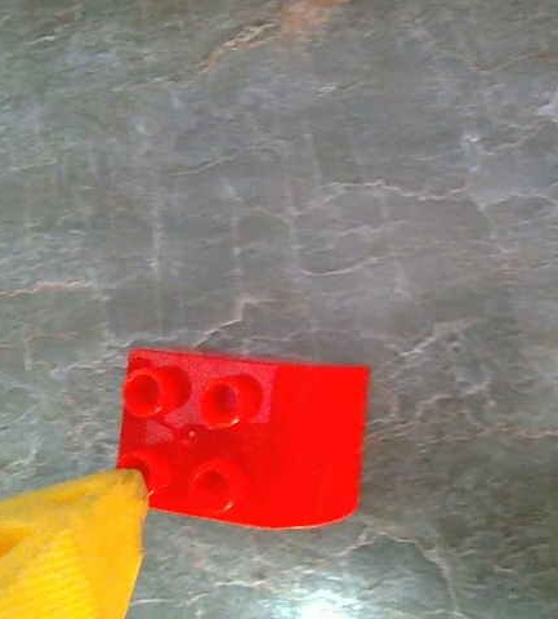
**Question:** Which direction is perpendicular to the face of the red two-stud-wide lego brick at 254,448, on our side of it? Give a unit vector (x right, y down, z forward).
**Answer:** (-0.33, -0.02, -0.94)

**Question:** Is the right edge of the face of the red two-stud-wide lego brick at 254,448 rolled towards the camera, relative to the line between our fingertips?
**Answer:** Yes.

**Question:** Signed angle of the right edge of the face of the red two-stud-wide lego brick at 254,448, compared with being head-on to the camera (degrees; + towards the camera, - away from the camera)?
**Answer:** 23

